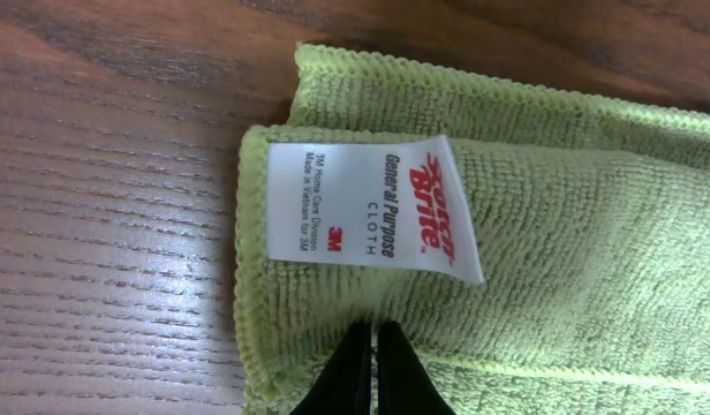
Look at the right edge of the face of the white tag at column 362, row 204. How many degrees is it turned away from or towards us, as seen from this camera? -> 3 degrees away.
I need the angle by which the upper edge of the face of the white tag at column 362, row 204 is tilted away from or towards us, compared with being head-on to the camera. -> 3 degrees towards.
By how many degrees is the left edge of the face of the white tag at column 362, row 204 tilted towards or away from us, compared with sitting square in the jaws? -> 4 degrees towards.
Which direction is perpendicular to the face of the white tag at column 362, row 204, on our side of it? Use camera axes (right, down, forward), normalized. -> [0.03, 0.05, -1.00]
